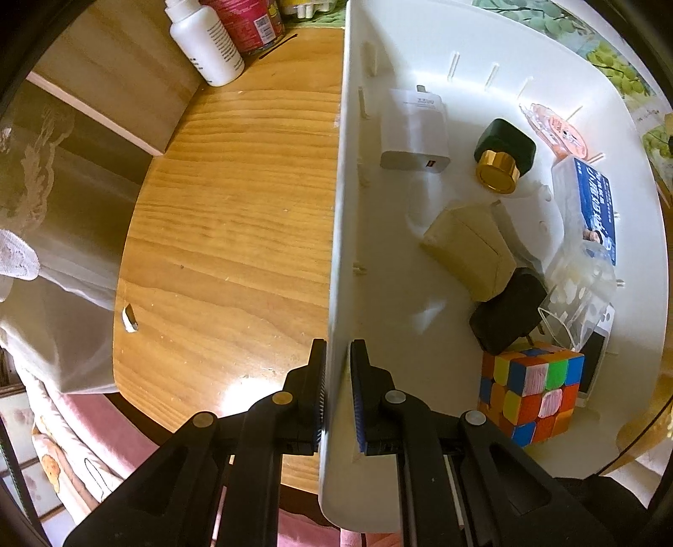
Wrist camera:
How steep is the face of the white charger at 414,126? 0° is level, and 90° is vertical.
0 degrees

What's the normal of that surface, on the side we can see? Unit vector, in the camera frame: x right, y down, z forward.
[-0.09, -0.05, -0.99]

